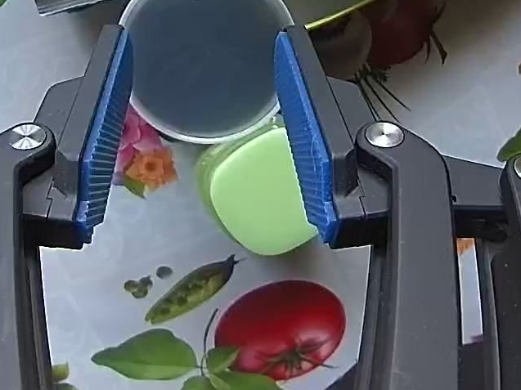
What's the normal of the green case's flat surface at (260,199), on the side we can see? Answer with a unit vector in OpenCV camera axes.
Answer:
x=0.17, y=0.18, z=-0.97
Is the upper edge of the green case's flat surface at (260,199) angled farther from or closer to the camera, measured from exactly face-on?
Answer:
closer
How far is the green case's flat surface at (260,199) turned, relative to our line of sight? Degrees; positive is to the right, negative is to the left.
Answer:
10
